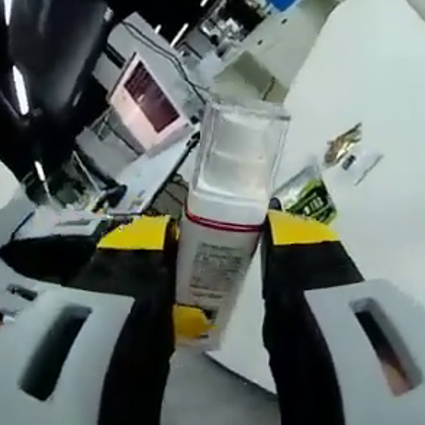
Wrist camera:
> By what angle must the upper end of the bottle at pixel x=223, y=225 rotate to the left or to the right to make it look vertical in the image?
turn it 10° left
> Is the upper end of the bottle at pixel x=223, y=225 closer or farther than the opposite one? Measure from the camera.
closer
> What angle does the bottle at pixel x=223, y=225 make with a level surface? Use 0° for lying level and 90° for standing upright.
35°
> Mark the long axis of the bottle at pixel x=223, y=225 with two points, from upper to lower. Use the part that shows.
x=243, y=99 and x=199, y=348
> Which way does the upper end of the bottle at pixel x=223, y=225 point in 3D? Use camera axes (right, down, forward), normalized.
x=0.14, y=-0.89, z=-0.43
